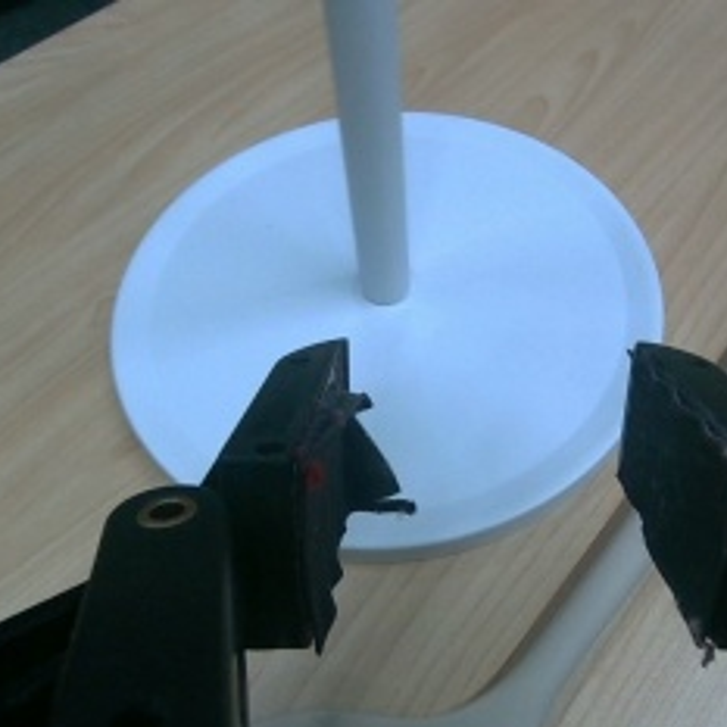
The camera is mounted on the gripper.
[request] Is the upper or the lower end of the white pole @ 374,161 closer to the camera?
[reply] upper
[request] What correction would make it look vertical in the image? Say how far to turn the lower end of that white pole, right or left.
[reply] turn it left by 4 degrees
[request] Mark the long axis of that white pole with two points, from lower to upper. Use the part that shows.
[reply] 386,304 and 362,0
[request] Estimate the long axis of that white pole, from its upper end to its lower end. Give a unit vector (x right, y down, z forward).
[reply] [0.08, 0.58, 0.81]
